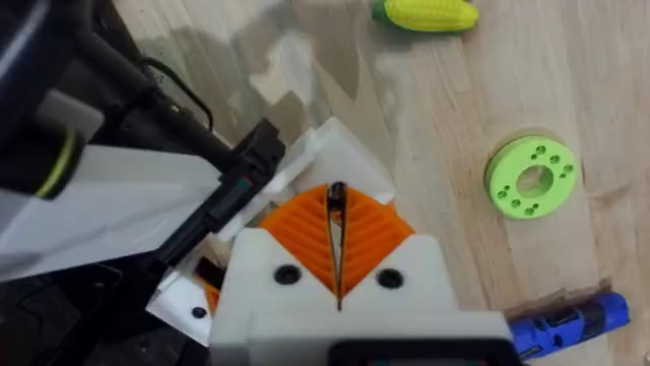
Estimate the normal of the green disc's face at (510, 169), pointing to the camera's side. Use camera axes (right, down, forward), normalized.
x=-0.01, y=0.38, z=-0.93
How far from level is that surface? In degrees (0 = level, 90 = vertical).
1 deg
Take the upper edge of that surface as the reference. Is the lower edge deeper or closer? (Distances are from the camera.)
deeper
